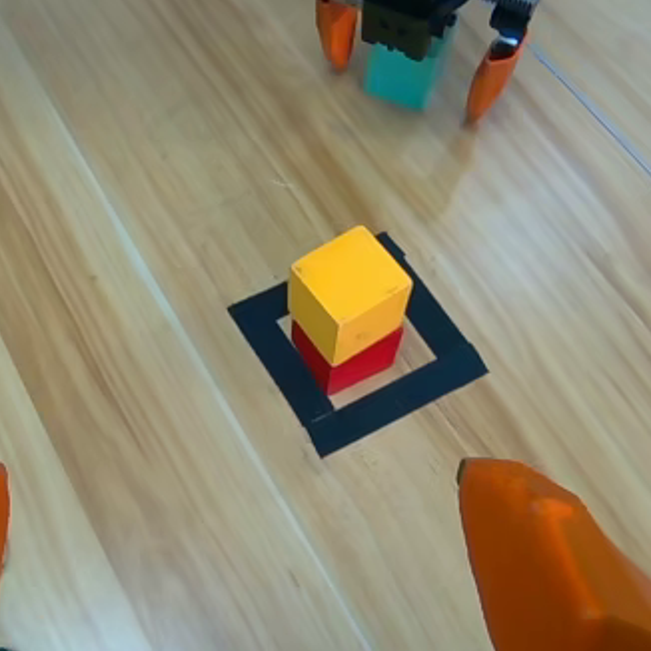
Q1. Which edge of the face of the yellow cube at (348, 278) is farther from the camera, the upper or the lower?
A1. Upper.

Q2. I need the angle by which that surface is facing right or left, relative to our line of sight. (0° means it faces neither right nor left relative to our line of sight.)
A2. Right by 5°.

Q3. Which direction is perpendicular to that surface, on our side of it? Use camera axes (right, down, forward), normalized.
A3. [0.05, -0.47, -0.88]

